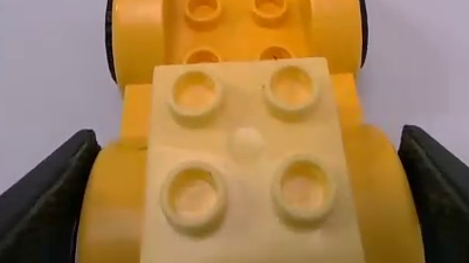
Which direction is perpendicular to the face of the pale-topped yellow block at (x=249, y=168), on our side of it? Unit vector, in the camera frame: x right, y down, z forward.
[-0.03, -0.38, -0.92]
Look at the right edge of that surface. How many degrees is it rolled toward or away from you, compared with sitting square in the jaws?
1° away from me
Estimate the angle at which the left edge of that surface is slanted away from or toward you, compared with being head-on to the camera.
0°
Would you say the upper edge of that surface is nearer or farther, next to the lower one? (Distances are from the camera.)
Farther
